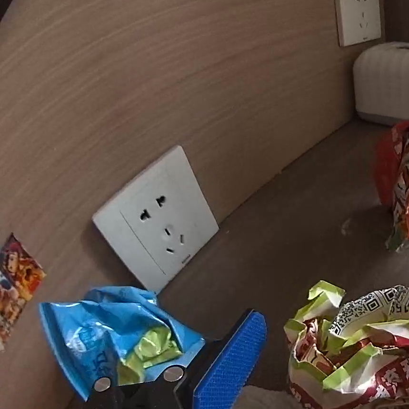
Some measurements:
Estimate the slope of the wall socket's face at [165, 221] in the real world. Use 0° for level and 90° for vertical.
89°
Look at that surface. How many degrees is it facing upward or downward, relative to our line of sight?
16° down
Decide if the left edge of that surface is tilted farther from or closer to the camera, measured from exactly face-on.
Closer
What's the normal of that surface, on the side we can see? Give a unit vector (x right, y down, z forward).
(0.52, 0.22, -0.82)
